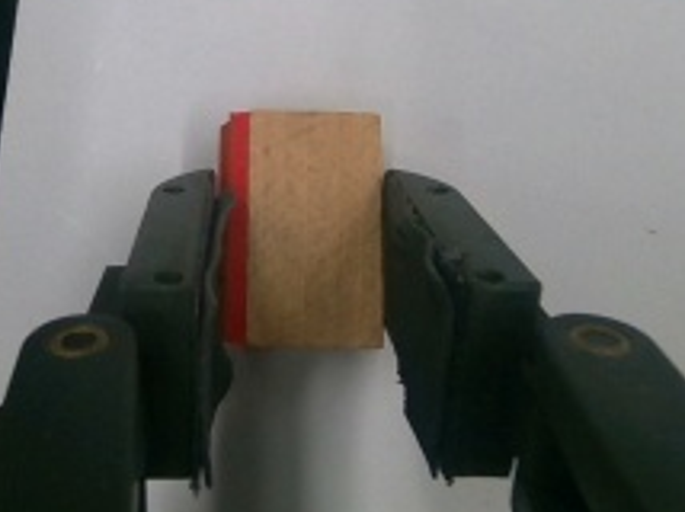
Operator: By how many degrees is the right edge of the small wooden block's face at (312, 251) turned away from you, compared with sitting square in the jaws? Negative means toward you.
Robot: 1
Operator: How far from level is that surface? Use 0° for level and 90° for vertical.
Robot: 9 degrees
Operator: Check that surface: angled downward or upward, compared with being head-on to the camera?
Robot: Upward
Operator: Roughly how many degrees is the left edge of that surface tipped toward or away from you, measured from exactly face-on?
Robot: 8 degrees toward me
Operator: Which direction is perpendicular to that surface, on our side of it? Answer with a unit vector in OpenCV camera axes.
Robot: (0.17, -0.19, -0.97)
